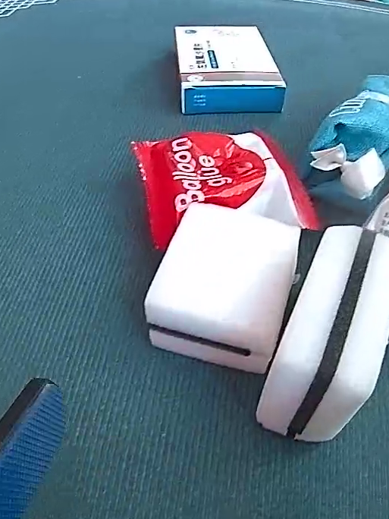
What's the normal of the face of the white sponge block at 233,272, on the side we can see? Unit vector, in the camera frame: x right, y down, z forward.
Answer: x=0.01, y=-0.61, z=-0.80
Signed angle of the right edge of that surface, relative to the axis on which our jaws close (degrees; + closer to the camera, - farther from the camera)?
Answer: -4
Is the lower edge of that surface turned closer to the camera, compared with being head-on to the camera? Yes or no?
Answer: yes
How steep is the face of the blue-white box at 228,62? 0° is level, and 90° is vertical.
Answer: 2 degrees
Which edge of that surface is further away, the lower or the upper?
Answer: upper
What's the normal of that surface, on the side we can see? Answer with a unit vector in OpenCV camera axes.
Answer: x=0.01, y=-0.65, z=-0.76
